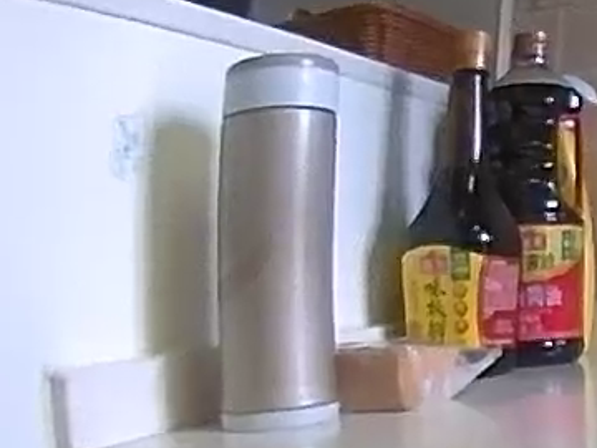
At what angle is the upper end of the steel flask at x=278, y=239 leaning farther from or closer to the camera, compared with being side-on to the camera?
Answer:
farther from the camera by 4 degrees
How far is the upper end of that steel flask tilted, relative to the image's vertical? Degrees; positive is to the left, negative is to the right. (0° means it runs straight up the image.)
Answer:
-1
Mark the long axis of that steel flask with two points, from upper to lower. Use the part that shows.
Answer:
x=290, y=54 and x=282, y=426
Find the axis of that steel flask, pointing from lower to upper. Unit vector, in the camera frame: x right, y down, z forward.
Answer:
x=-0.01, y=-1.00, z=0.08
